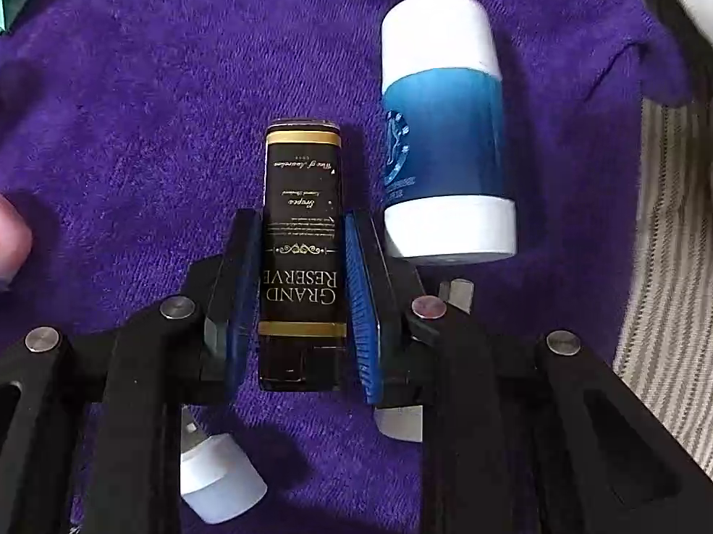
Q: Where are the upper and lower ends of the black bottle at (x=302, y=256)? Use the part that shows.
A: (x=304, y=120) and (x=301, y=391)
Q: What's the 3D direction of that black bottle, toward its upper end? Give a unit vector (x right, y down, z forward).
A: [-0.02, -0.99, 0.11]
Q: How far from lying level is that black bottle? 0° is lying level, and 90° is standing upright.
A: 3 degrees.
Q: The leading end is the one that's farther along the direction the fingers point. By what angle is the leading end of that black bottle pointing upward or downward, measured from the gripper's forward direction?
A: Up by 49 degrees.
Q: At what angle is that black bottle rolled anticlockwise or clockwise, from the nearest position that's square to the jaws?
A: Clockwise by 1 degree.
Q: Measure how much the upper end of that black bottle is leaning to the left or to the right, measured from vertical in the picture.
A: Right by 1 degree.
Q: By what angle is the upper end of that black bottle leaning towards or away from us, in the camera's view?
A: Away by 8 degrees.
